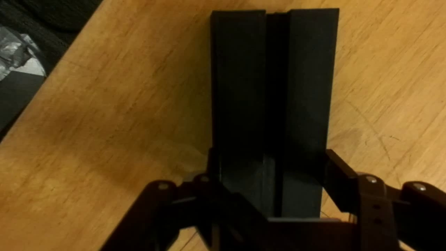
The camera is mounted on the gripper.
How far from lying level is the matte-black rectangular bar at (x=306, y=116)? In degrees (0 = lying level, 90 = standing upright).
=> 2°
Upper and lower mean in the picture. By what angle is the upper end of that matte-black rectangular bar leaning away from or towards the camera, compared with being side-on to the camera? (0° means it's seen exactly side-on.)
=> towards by 16°
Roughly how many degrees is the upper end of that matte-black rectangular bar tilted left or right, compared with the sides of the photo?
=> right by 4°
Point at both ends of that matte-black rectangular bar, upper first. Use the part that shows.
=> (x=314, y=8) and (x=299, y=219)
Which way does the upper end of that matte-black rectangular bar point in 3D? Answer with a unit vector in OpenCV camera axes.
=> x=-0.02, y=-0.96, z=-0.28
